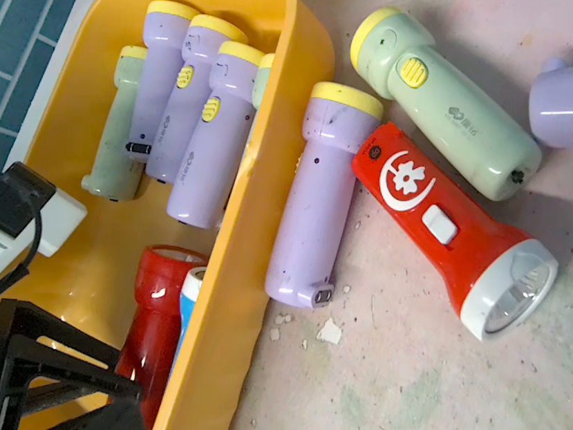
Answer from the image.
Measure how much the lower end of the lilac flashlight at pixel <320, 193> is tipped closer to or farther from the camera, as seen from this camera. Farther by 2°
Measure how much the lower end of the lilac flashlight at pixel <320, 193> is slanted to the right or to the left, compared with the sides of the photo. Left by 14°
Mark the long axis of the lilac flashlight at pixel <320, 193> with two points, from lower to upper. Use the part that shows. <292, 305> and <346, 86>
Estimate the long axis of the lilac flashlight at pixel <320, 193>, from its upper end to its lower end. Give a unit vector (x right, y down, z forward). (-0.25, 0.96, 0.08)
